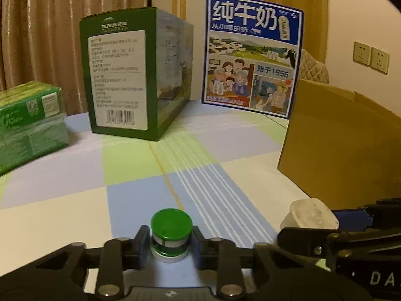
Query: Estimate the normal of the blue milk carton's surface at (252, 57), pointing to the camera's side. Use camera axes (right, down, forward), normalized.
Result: x=-0.17, y=0.46, z=-0.87
